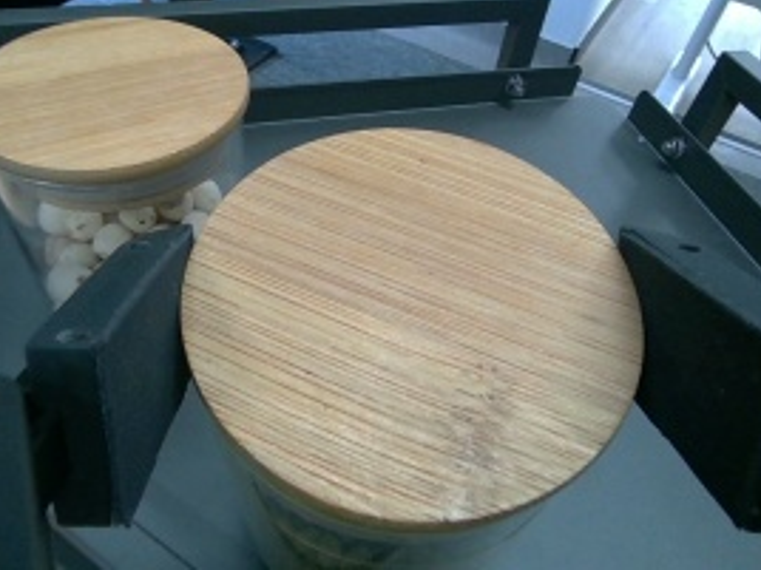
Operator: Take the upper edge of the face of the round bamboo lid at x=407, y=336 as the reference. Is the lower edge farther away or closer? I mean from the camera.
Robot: Closer
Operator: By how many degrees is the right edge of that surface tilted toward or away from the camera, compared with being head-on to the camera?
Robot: Away by 8 degrees
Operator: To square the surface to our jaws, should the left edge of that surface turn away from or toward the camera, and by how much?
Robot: Turn it away from the camera by 2 degrees
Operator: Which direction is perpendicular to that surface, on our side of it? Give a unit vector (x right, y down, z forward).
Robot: [0.08, -0.56, -0.82]
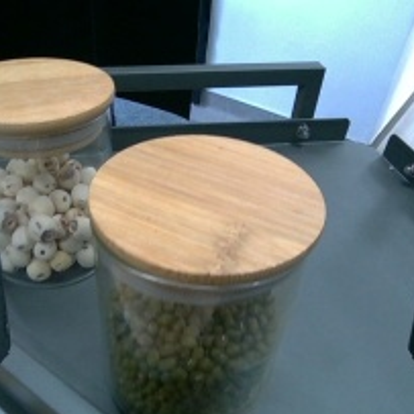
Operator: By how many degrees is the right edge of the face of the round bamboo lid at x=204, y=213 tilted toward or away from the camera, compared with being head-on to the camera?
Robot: Away by 8 degrees
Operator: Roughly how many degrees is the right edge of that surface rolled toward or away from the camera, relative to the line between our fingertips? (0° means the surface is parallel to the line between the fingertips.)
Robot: Away by 1 degree
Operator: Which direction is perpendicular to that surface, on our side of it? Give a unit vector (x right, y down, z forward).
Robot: [0.08, -0.80, -0.60]
